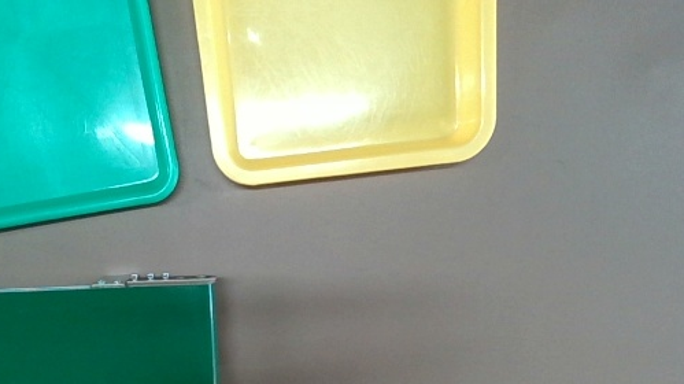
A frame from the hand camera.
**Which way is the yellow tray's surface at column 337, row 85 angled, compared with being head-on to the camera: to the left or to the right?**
Right

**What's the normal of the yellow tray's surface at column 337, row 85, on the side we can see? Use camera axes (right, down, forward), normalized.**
[0.16, 0.01, -0.99]

